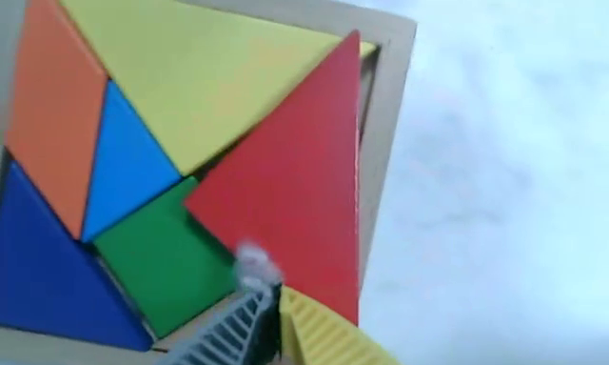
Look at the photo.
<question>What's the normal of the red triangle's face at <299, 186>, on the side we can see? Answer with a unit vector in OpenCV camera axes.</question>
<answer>x=0.00, y=-0.08, z=-1.00</answer>
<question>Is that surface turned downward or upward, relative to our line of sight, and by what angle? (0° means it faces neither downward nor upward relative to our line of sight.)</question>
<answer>up by 4 deg</answer>
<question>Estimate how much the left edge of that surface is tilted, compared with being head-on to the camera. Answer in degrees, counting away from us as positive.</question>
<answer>0</answer>
